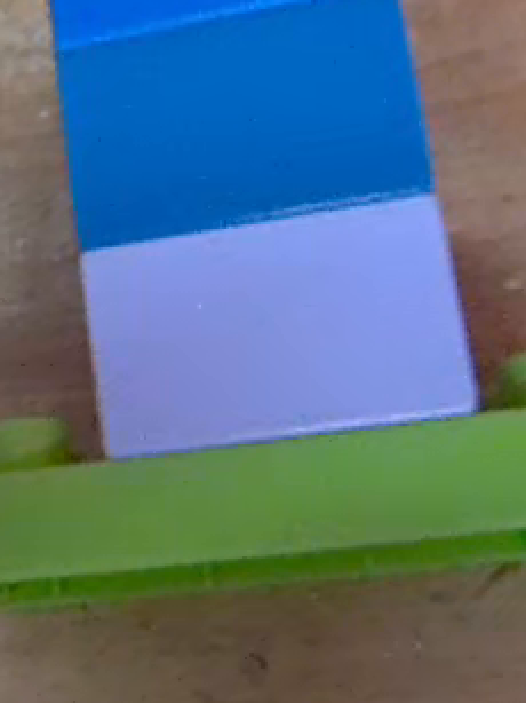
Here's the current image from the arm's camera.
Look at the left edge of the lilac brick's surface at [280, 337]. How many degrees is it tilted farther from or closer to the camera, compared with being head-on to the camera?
closer by 1°
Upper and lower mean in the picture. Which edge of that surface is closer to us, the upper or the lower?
lower
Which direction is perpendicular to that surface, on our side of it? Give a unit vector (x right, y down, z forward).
(0.02, -0.24, -0.97)
